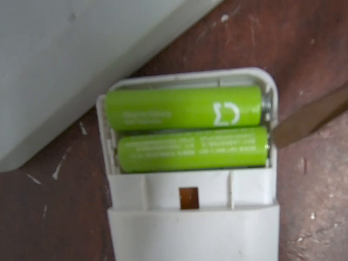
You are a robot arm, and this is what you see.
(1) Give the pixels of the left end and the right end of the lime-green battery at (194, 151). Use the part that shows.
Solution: (117, 157) and (268, 145)
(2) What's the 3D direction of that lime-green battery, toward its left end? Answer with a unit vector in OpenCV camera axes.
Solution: x=-0.98, y=0.10, z=0.19
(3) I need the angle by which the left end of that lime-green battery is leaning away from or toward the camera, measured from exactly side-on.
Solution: 7° away from the camera
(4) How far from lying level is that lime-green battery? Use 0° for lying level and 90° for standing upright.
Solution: 3°
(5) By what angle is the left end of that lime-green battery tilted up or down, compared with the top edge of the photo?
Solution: 5° down
